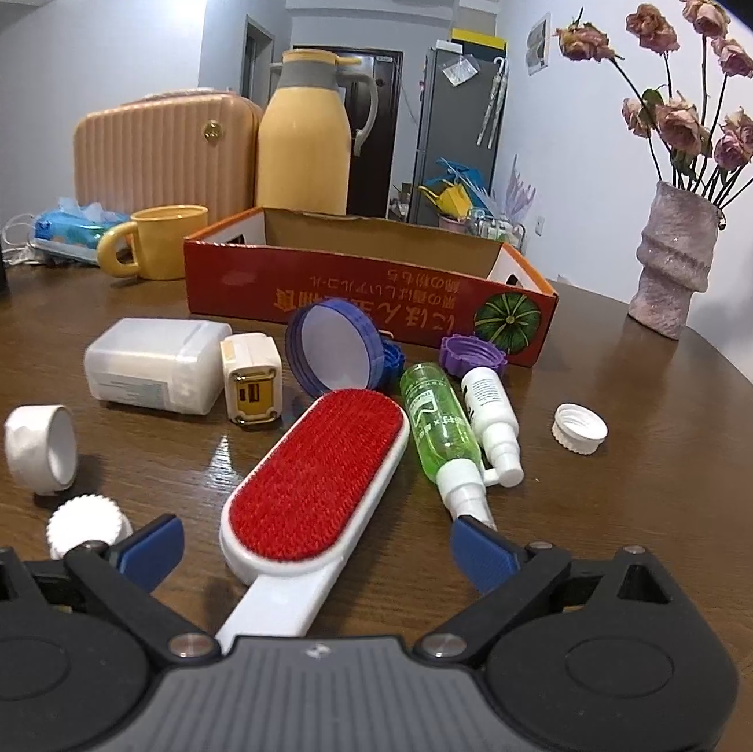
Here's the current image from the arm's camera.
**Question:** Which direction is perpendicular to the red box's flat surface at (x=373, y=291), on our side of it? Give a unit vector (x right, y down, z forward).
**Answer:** x=-0.09, y=0.53, z=-0.84

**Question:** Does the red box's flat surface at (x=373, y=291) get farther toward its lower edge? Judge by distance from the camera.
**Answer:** Yep

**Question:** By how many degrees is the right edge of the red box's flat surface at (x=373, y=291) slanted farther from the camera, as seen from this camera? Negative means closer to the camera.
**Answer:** -5

